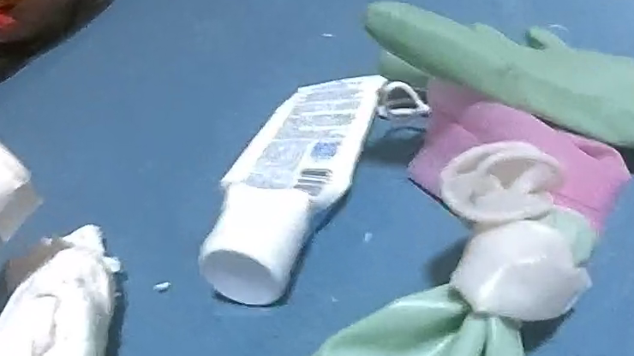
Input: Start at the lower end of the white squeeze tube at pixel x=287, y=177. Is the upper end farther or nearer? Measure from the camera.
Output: Farther
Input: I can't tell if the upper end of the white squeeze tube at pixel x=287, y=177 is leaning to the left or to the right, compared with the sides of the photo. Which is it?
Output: Right
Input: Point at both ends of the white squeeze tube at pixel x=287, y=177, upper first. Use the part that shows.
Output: x=364, y=65 and x=216, y=292
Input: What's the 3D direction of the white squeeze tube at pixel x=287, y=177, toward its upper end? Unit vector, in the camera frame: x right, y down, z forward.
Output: x=0.30, y=-0.53, z=0.80
